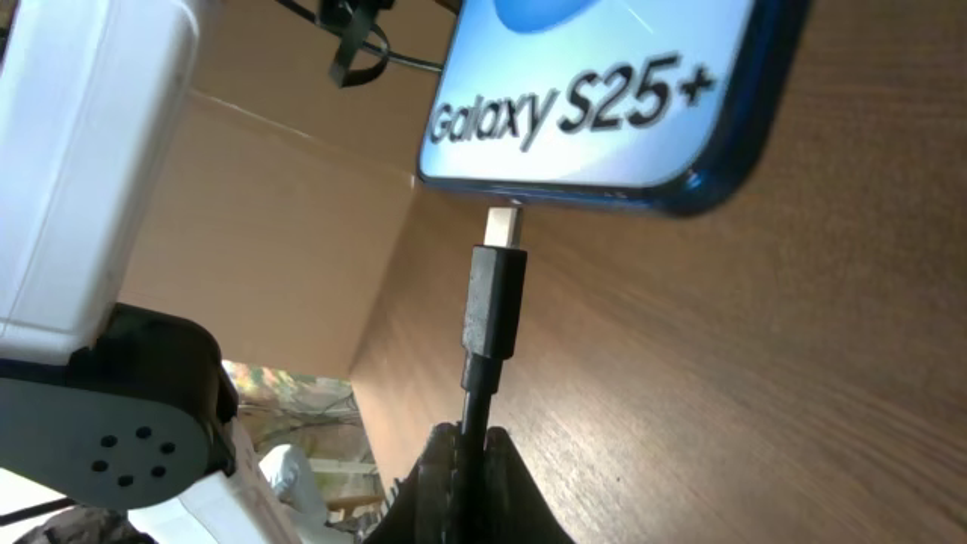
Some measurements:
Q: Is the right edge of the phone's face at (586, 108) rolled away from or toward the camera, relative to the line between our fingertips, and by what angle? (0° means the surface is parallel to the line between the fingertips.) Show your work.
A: Normal (right, down, forward): (-0.77, -0.22, -0.60)
Line between the fingertips: (1.00, 0.01, 0.00)
Result: 51 degrees toward the camera
